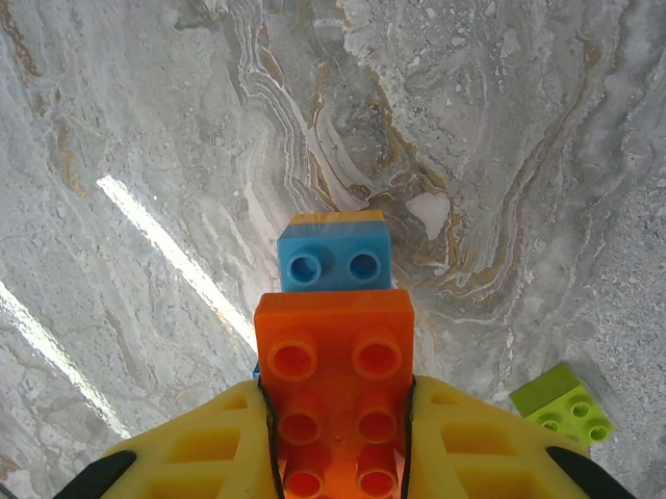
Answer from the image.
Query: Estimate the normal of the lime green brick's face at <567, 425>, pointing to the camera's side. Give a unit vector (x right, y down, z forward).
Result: [-0.09, 0.21, -0.97]
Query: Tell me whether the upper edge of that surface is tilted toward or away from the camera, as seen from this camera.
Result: toward the camera
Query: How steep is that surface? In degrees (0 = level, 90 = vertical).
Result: 4°
